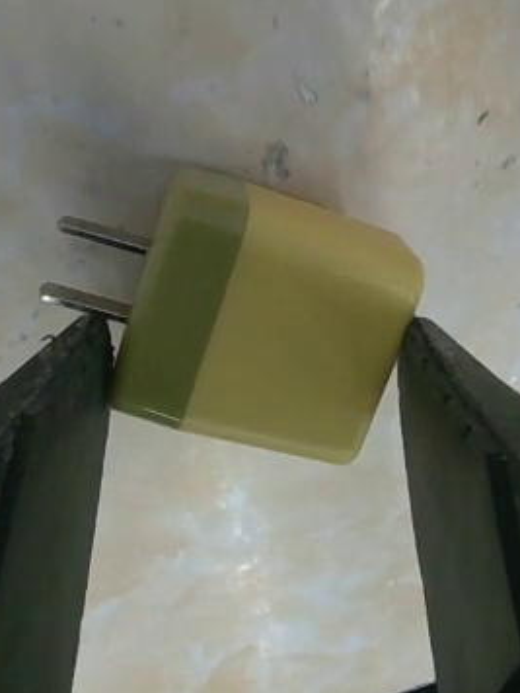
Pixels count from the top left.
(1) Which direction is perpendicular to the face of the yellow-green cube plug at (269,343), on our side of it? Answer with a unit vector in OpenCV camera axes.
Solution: x=0.13, y=0.44, z=-0.89
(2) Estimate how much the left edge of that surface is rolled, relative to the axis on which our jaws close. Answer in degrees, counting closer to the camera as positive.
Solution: 7
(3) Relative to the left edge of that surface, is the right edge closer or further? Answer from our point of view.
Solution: further
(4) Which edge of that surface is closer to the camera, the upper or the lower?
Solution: upper
